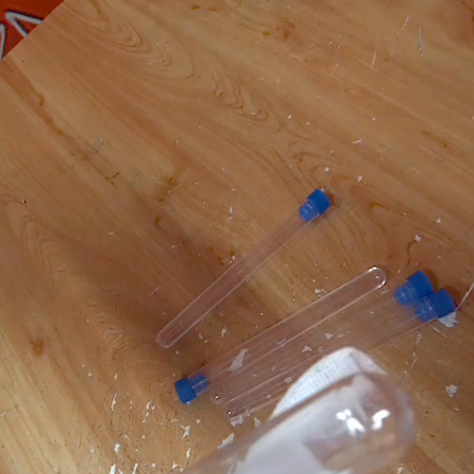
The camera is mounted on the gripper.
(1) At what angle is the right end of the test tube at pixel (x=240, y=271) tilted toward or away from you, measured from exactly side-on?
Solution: away from me by 7 degrees
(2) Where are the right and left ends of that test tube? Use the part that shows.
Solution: (x=327, y=195) and (x=158, y=343)
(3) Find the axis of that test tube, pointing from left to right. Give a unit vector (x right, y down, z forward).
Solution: x=0.77, y=-0.62, z=0.15
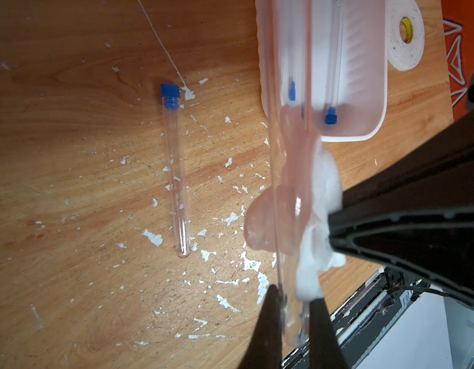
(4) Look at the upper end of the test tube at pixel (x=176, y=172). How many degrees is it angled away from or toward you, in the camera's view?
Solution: toward me by 4 degrees
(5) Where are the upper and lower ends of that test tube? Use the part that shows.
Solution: (x=168, y=83) and (x=184, y=257)
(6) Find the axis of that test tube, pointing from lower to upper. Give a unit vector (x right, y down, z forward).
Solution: x=-0.06, y=-0.99, z=-0.12
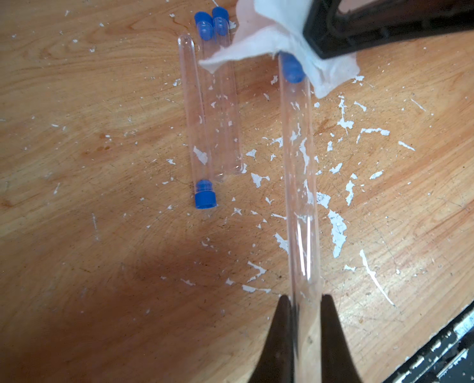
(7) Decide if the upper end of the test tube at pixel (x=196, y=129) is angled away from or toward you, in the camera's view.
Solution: away from me
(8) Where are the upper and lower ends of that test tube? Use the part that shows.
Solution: (x=183, y=34) and (x=207, y=208)
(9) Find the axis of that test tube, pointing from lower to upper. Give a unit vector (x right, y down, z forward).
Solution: x=-0.17, y=-0.94, z=0.28
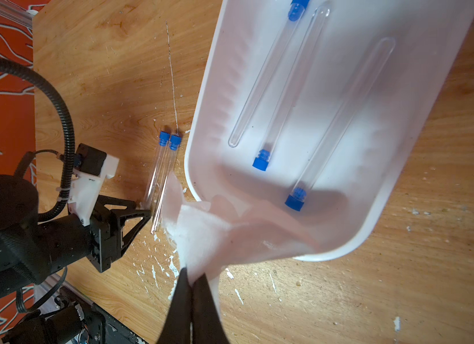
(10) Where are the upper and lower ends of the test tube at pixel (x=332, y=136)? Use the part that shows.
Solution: (x=389, y=37) and (x=291, y=208)
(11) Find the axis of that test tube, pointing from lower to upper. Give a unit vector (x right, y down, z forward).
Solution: x=0.43, y=-0.88, z=-0.19
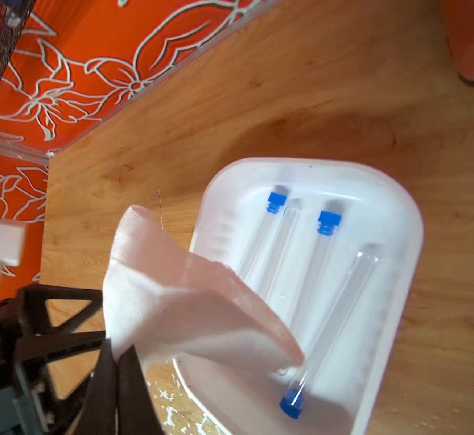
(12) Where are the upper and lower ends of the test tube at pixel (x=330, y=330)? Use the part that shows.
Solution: (x=375, y=245) and (x=286, y=413)
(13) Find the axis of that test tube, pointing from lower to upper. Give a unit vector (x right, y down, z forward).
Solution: x=0.36, y=-0.93, z=-0.06
